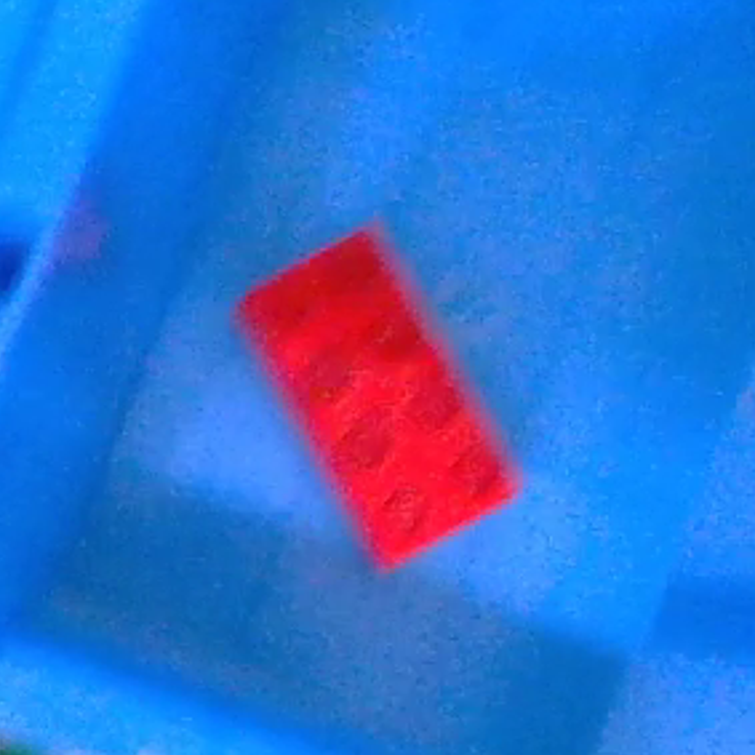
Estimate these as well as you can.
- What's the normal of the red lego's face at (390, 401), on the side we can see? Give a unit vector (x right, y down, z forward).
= [0.19, -0.17, -0.97]
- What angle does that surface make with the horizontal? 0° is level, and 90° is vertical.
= 3 degrees
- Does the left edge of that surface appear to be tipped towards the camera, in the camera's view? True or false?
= true
